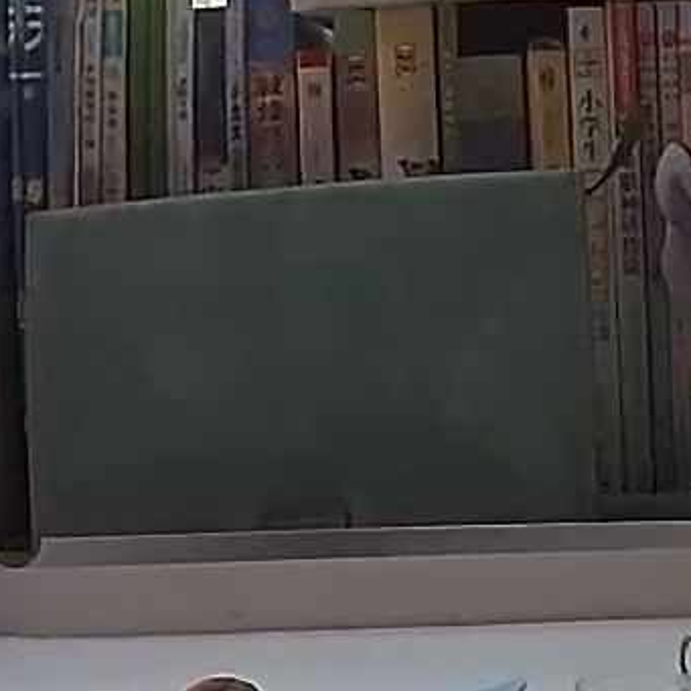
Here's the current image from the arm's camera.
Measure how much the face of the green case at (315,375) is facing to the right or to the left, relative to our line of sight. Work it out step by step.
Normal (right, down, forward): x=-0.13, y=-0.15, z=-0.98
Result: 9° left
